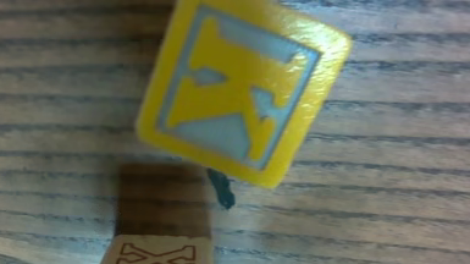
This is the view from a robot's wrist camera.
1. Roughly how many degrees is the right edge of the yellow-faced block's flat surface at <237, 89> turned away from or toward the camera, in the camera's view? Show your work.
Normal (right, down, forward): (0.08, 0.21, -0.97)
Result: Away by 5°
